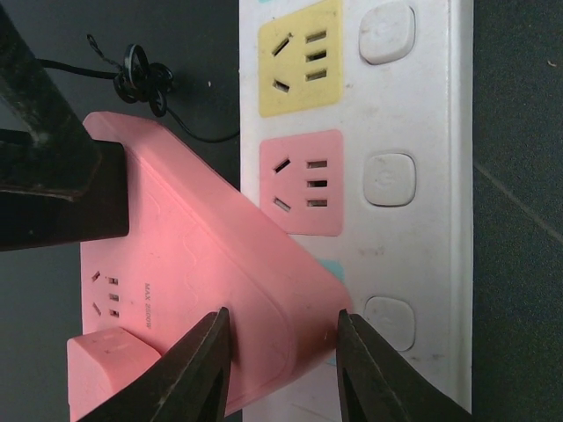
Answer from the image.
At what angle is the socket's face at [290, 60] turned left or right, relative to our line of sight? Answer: Left by 36 degrees.
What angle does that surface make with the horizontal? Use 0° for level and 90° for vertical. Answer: 0 degrees.
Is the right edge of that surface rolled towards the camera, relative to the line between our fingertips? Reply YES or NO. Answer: YES
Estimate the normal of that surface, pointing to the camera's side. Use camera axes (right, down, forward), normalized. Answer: [-0.58, 0.01, -0.82]
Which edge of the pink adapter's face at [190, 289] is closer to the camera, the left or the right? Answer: Right.
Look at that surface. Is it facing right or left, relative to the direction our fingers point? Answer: Left.
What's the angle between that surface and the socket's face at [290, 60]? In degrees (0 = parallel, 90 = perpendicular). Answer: 1 degree.
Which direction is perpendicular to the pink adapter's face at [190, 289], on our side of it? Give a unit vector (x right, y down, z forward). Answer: [-0.59, 0.00, -0.81]
